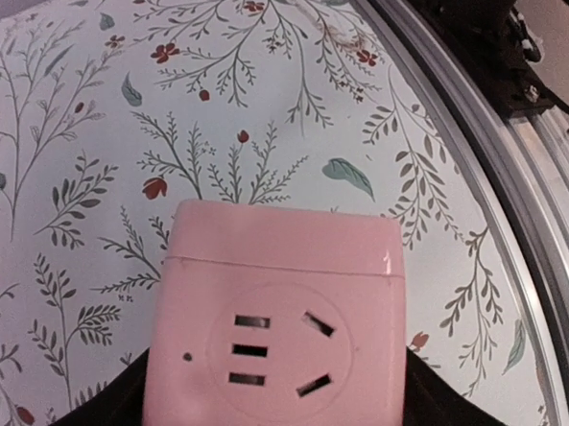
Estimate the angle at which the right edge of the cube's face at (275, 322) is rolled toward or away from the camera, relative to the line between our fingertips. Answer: away by 2 deg
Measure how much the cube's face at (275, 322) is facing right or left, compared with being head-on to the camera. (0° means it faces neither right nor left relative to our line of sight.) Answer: right by 2 deg
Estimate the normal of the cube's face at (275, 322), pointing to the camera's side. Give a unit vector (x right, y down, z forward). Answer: [0.06, -0.39, -0.92]
